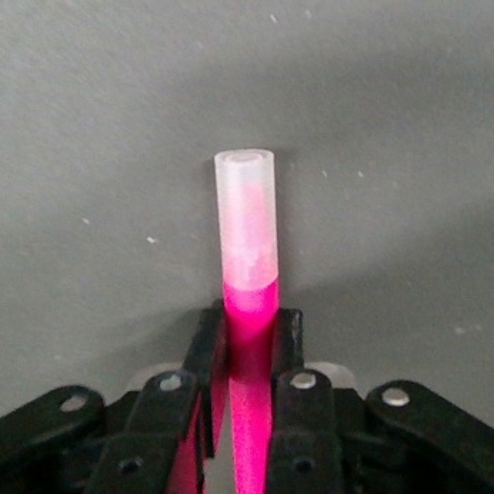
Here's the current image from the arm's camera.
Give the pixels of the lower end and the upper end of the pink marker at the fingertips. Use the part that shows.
(x=251, y=493) and (x=247, y=150)
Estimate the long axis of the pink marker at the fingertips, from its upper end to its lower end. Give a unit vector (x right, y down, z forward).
[0.02, 0.96, 0.29]
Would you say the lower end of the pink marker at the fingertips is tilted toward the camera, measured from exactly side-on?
No.
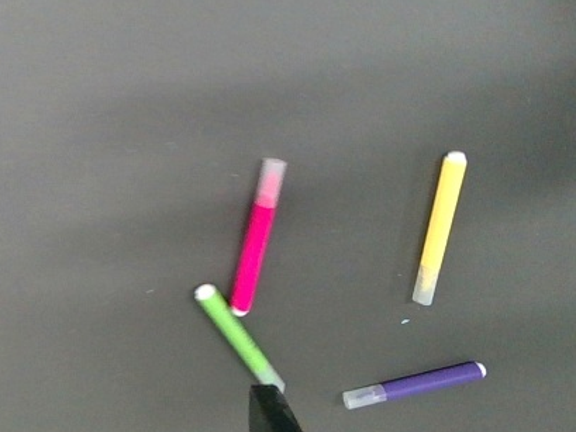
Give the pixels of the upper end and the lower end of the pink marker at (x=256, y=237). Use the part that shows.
(x=275, y=159) and (x=237, y=315)
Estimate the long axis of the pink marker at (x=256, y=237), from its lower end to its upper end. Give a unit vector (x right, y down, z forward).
[0.24, -0.93, -0.27]
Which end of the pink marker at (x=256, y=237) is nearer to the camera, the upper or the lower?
The upper end.
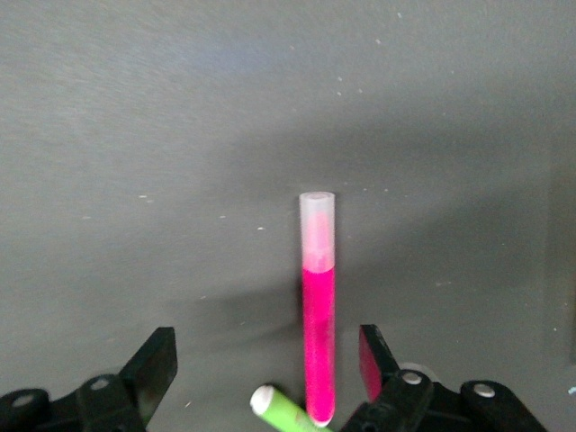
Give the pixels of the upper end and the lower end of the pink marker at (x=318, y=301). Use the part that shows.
(x=317, y=192) and (x=320, y=426)
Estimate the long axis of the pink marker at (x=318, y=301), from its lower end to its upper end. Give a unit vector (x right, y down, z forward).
[-0.04, -0.97, -0.26]
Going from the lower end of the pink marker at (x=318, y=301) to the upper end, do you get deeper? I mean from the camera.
No.
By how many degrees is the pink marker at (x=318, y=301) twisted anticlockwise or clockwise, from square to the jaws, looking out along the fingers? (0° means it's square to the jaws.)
Anticlockwise by 1°.
